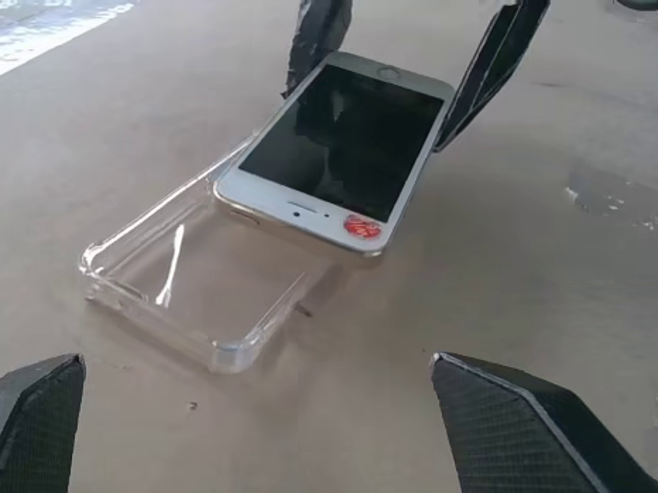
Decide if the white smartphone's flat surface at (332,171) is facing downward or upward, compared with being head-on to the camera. upward
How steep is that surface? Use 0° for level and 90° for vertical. 6°
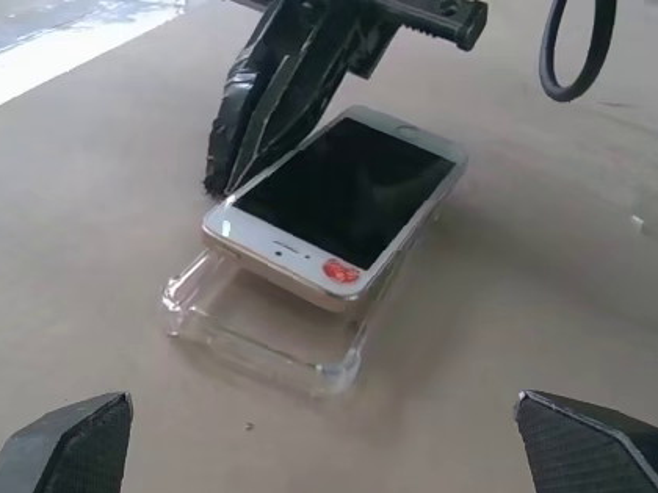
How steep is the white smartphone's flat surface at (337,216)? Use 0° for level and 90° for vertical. 2°
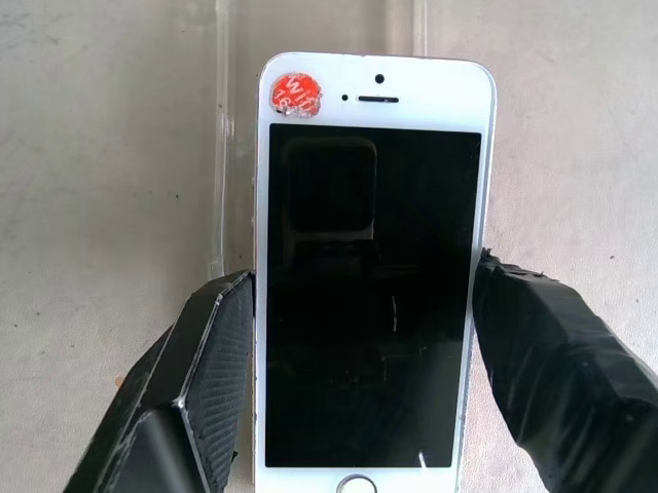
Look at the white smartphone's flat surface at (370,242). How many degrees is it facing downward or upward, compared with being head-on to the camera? downward by 3°
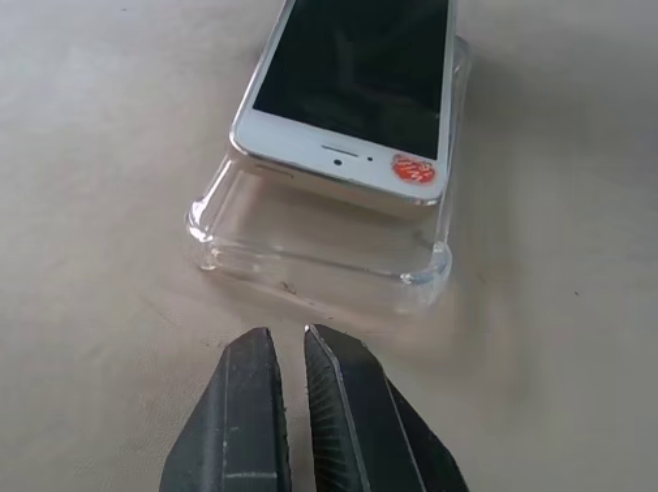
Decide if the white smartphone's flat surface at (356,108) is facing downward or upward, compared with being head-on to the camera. upward
